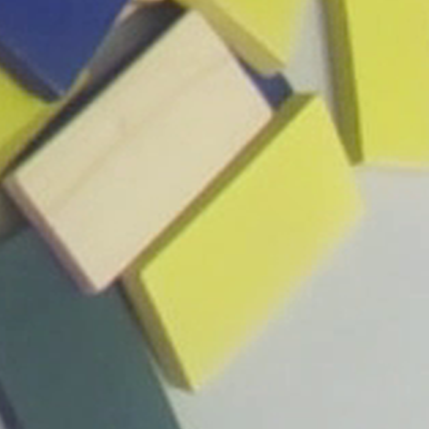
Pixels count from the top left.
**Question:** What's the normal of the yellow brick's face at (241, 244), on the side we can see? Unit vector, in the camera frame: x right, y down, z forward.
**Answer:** x=0.59, y=-0.02, z=-0.81

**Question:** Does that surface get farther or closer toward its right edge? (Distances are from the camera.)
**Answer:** farther

